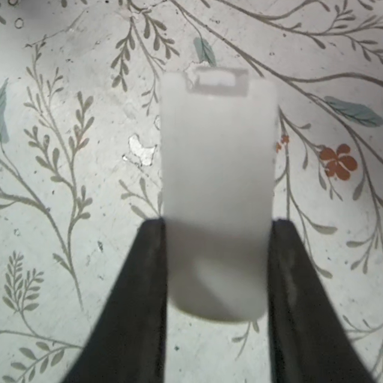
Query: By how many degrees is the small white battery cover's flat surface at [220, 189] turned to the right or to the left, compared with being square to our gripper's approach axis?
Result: 2° to the left.
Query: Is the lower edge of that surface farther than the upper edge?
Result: Yes.
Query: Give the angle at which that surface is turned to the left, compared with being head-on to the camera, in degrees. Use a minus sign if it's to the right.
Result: 1
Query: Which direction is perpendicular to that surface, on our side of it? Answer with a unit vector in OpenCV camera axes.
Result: (-0.08, 0.48, -0.87)
